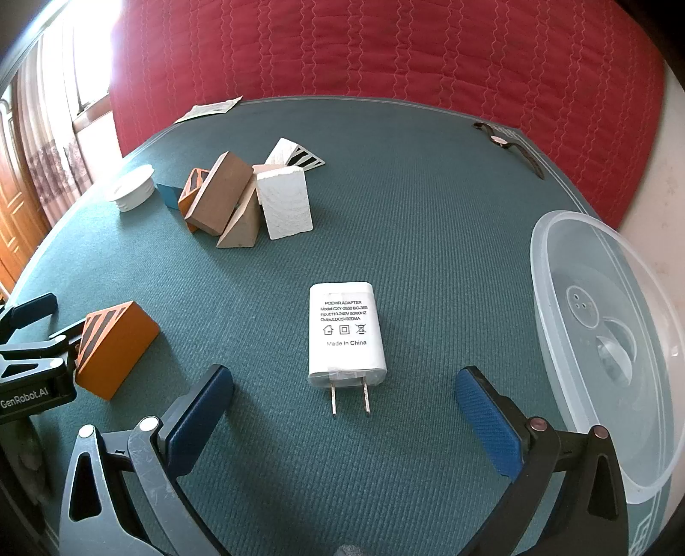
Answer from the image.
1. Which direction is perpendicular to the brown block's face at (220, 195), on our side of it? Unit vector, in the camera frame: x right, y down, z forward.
(0.76, 0.01, -0.65)
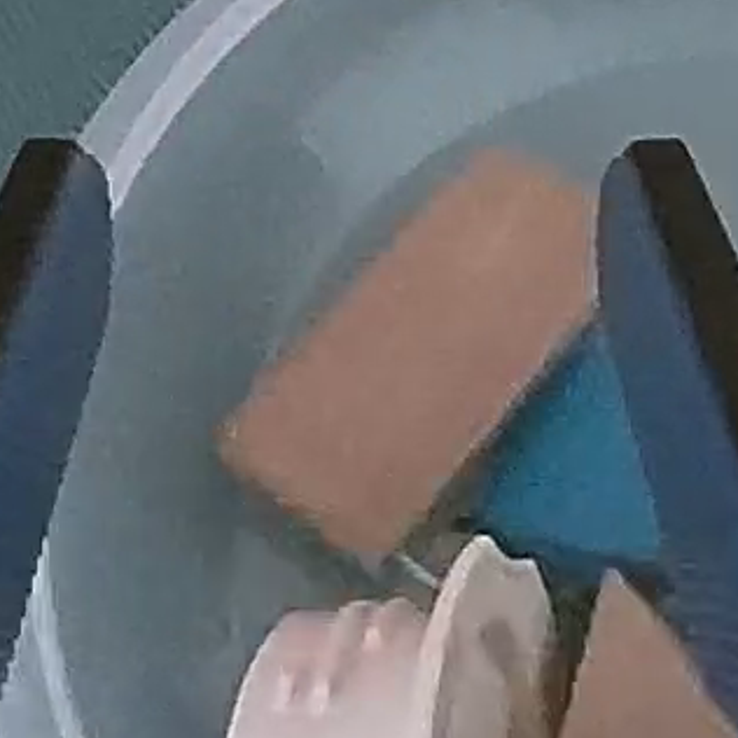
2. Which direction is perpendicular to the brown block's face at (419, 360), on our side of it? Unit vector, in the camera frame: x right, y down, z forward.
(0.08, -0.43, -0.90)
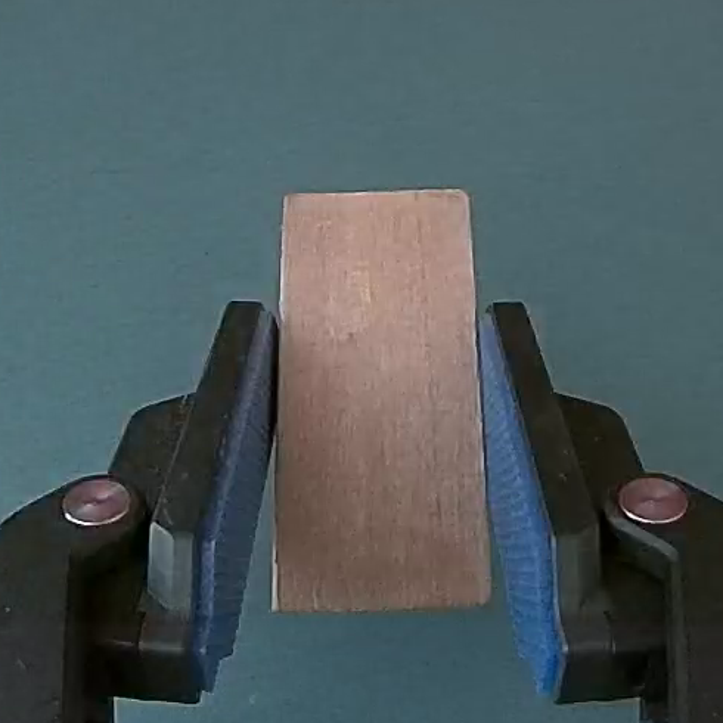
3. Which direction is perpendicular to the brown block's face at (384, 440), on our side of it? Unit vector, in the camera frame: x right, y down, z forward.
(0.01, -0.21, -0.98)
